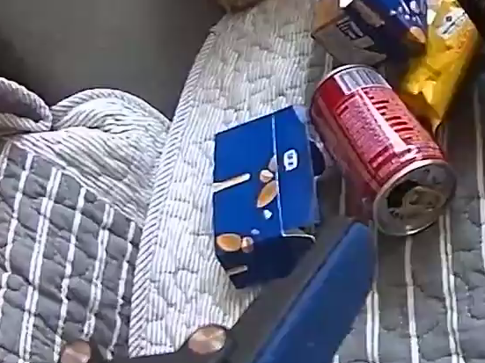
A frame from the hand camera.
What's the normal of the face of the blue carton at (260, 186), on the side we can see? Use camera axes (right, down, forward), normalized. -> [-0.51, -0.52, -0.69]
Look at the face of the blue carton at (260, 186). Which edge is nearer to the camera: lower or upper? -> lower
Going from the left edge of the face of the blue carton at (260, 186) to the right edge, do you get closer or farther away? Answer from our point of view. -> closer
